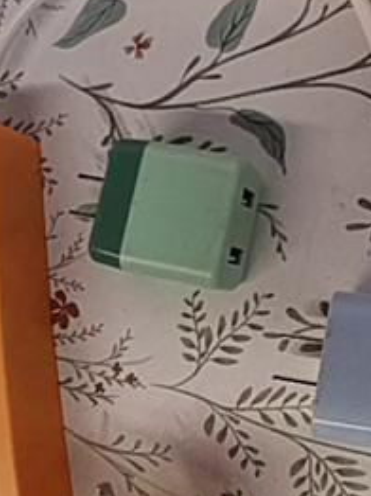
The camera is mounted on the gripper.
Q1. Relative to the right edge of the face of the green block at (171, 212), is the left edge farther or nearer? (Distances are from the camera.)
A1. farther

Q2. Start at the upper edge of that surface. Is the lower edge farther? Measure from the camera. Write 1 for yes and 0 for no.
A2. 0

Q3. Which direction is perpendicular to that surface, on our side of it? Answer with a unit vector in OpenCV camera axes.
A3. (-0.36, -0.10, -0.93)

